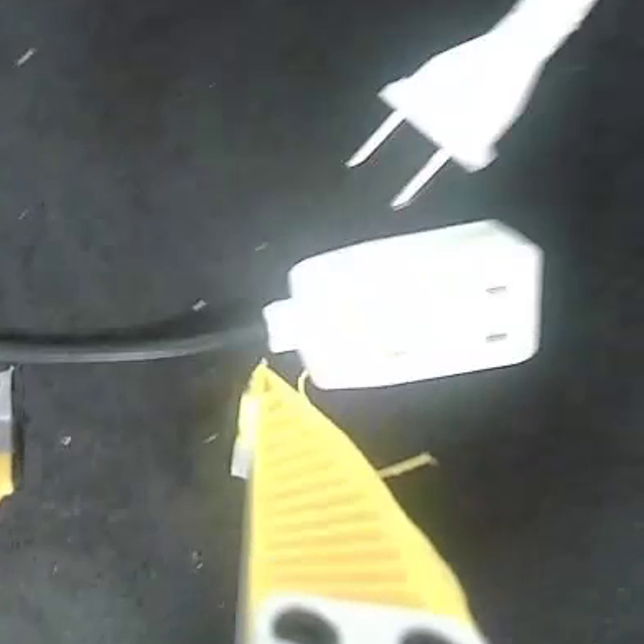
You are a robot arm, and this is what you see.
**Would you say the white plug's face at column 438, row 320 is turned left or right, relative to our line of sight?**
Right

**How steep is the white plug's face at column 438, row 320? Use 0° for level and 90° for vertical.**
6 deg

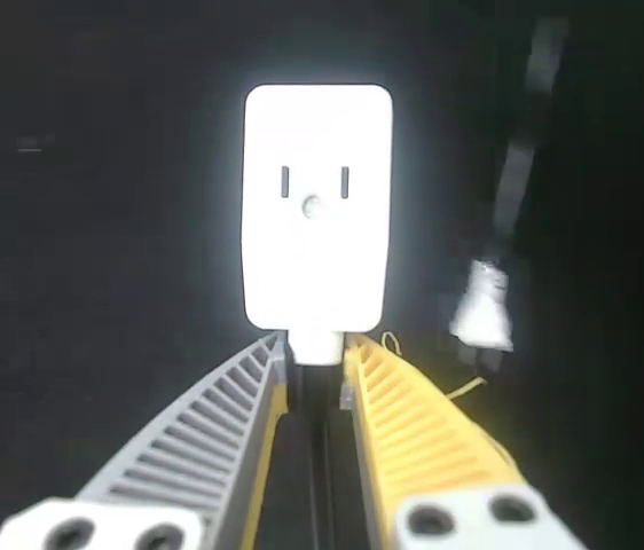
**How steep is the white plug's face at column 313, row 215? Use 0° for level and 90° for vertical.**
5 deg

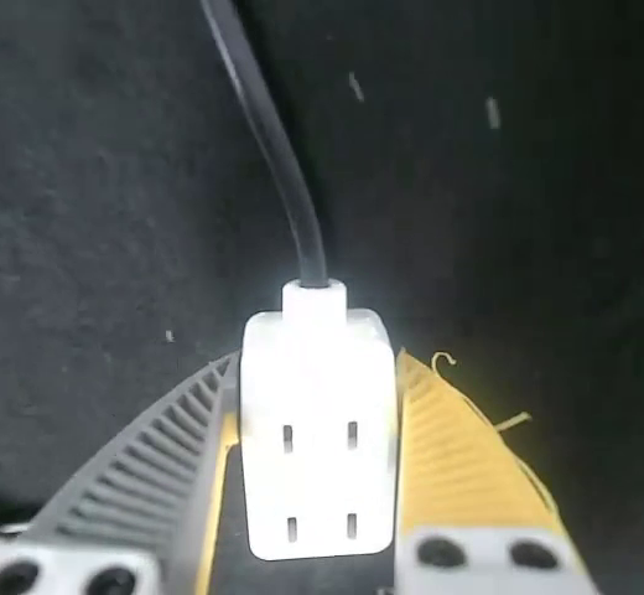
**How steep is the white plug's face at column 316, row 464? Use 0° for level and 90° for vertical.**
24 deg

